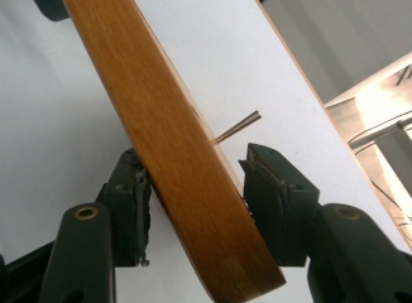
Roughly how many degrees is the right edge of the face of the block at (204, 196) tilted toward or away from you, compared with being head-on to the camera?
7 degrees away from me
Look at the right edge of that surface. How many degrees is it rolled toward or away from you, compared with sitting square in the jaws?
1 degree away from me
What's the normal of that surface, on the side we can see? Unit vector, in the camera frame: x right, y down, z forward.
(0.13, -0.16, -0.98)
